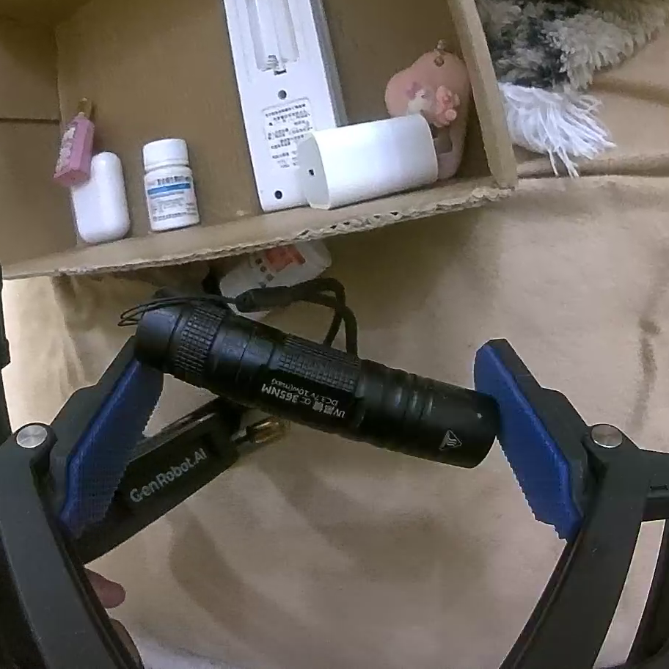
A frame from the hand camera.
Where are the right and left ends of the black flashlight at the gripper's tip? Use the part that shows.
497,438 and 125,310
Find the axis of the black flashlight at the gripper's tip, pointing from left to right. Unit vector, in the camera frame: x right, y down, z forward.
[0.95, 0.32, 0.02]
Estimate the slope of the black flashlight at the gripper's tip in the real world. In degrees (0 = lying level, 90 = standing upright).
23°.
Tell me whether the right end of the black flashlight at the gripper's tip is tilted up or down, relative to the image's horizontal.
Down.
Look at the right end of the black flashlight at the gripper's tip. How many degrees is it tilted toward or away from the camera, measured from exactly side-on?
0°.
